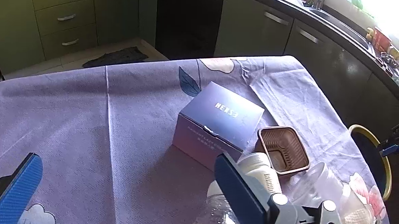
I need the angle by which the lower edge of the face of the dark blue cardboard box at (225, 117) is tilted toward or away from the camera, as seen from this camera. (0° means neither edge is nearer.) Toward by 47°
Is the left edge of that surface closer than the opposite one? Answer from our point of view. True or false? True
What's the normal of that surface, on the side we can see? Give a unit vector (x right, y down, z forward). x=0.18, y=-0.72, z=-0.67
